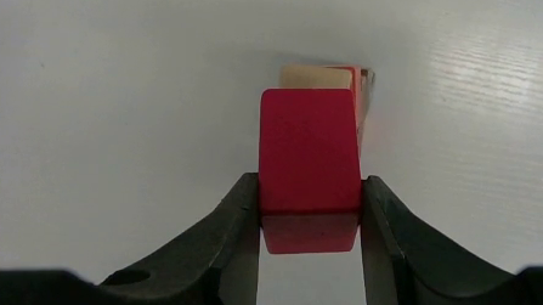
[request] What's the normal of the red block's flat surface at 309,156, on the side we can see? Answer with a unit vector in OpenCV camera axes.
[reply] x=-0.09, y=-0.42, z=-0.90
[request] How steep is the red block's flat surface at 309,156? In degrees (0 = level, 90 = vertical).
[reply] 36 degrees
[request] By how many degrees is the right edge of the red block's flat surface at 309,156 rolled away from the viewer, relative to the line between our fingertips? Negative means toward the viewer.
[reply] 0
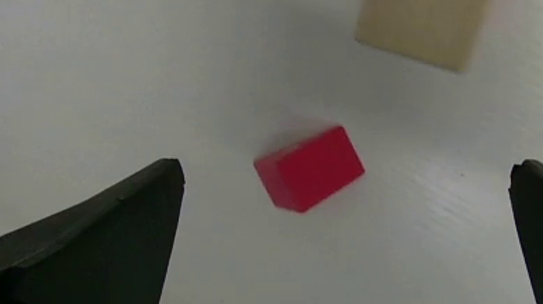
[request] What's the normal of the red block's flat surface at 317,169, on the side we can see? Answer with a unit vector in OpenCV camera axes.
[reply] x=0.31, y=0.02, z=-0.95
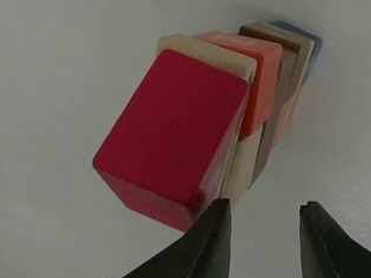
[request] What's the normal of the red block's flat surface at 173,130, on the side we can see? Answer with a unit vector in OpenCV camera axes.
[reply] x=-0.14, y=-0.37, z=-0.92
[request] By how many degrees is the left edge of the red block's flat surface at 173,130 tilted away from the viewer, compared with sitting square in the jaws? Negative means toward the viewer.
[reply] -2
